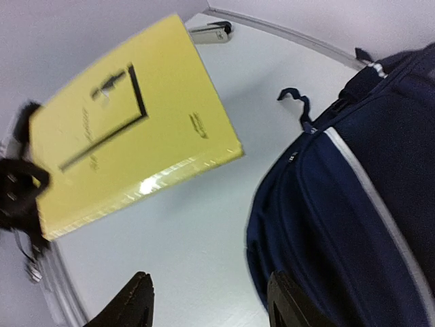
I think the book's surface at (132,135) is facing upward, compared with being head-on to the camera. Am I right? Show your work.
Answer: Normal (right, down, forward): x=-0.23, y=-0.17, z=-0.96
Result: yes
